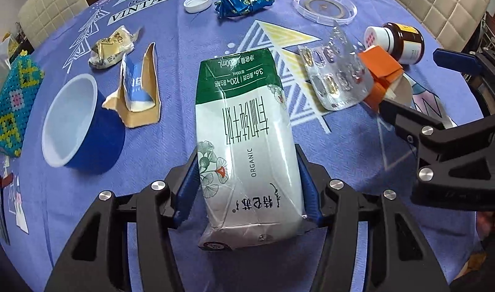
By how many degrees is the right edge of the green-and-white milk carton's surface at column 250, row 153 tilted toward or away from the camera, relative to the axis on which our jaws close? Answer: 19° toward the camera.
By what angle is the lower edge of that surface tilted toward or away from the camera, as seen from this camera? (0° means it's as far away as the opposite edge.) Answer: 6° toward the camera.
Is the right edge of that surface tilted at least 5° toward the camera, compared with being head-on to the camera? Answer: Yes.
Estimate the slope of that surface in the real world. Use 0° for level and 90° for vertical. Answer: 17°.
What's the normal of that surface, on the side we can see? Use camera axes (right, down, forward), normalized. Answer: [-0.31, -0.13, -0.94]
